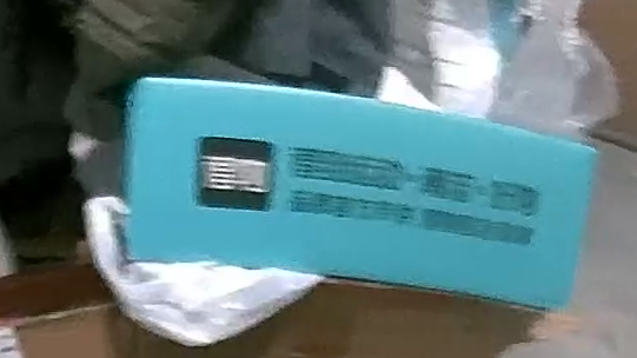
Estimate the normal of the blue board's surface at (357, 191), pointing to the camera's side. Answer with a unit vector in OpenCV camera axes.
(0.14, 0.22, -0.97)
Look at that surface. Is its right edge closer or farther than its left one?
farther
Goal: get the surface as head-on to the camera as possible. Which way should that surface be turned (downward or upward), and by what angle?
turn it up by 14°
